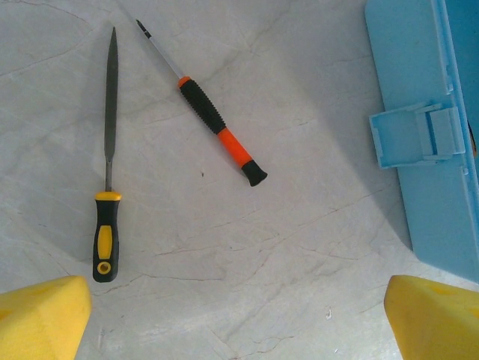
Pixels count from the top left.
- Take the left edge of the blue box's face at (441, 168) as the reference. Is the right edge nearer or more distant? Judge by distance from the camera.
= Nearer.
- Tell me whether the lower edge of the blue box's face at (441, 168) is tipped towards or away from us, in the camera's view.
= Away from us.
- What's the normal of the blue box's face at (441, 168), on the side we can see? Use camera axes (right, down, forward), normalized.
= x=-0.95, y=0.26, z=-0.13
